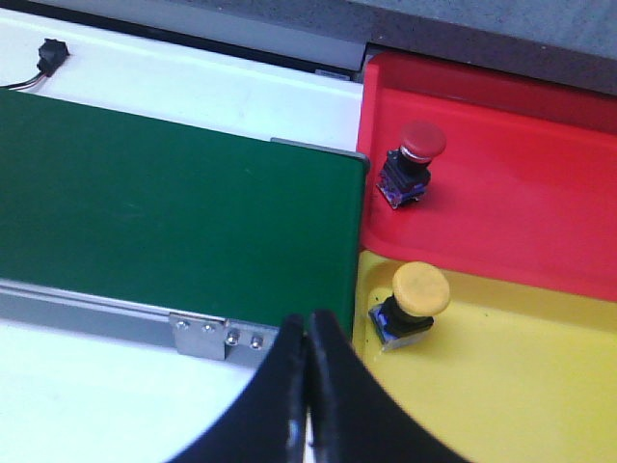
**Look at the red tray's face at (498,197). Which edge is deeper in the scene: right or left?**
The right edge

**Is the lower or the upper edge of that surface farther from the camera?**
The upper edge

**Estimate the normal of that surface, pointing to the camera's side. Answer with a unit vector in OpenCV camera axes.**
x=0.13, y=-0.54, z=-0.83

